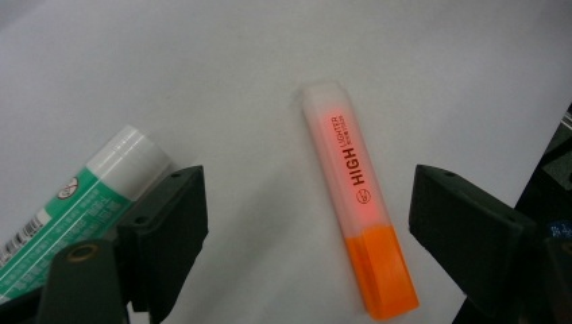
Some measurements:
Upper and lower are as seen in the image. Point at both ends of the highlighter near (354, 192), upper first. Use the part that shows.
(320, 80) and (392, 318)
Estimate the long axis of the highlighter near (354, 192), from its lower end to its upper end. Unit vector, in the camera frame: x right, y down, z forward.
[-0.25, -0.95, 0.19]
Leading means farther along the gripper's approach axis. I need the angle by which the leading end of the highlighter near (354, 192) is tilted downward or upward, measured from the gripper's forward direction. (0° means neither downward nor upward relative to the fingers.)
61° up.
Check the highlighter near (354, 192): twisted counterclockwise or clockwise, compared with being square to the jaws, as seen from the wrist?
CCW.
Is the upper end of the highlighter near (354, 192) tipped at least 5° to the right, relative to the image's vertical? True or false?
False.
